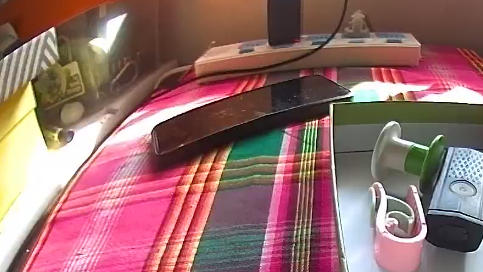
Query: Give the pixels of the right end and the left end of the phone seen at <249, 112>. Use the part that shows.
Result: <350, 85> and <152, 150>
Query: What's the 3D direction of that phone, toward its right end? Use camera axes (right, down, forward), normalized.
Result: x=0.93, y=-0.29, z=0.21
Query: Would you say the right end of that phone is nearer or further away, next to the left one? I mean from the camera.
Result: Further away.
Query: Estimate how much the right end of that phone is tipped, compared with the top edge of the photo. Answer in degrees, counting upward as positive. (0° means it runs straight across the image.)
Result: 18
